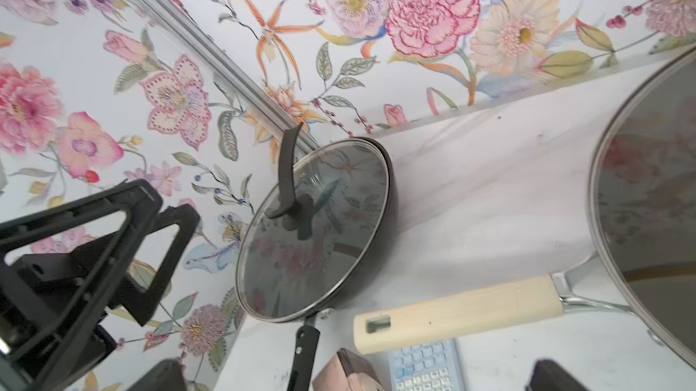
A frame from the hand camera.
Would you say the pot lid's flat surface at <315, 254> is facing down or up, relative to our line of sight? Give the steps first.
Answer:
Normal (right, down, forward): x=-0.54, y=-0.63, z=-0.56
Result: Up.
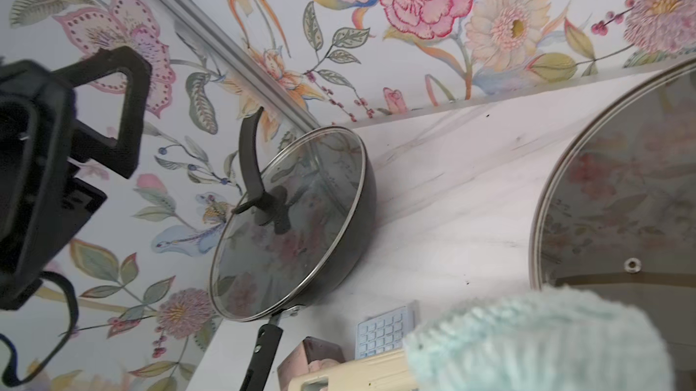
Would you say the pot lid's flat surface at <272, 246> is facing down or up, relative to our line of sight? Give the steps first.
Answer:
Normal (right, down, forward): x=-0.60, y=-0.58, z=-0.55
Result: Up.
